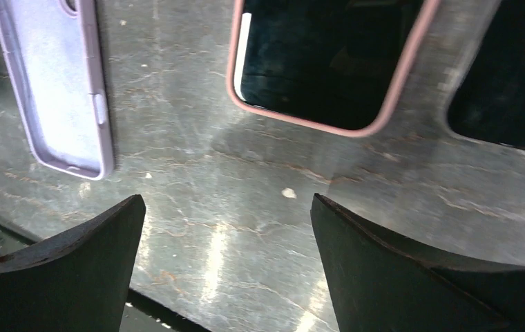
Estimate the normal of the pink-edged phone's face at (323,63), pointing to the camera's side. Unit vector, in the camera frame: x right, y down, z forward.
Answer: x=-0.28, y=0.37, z=-0.89
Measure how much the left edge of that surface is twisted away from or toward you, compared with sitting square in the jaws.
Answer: 22° away
